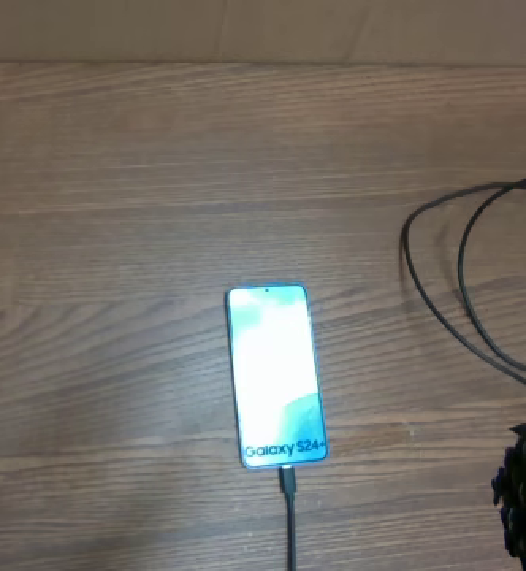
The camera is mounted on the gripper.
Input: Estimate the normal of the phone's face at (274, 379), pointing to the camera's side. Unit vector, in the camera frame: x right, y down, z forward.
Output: (0.20, -0.27, -0.94)
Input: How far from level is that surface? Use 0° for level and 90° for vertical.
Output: 1 degree
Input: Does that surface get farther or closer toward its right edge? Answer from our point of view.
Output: Farther
